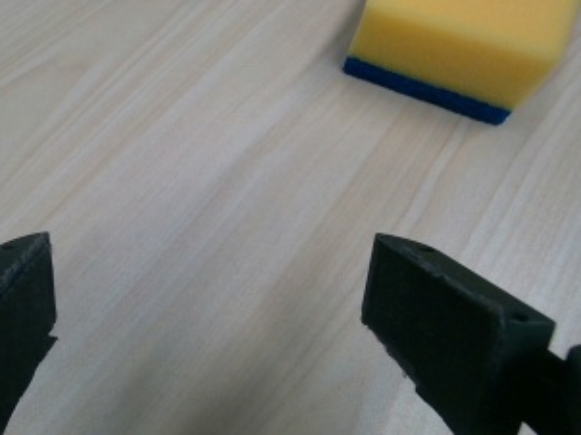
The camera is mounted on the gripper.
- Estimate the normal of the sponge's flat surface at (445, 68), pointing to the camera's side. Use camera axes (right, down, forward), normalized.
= x=-0.42, y=0.76, z=-0.50
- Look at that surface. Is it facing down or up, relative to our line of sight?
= down
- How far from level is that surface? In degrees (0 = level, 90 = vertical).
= 90°
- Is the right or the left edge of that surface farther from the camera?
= left
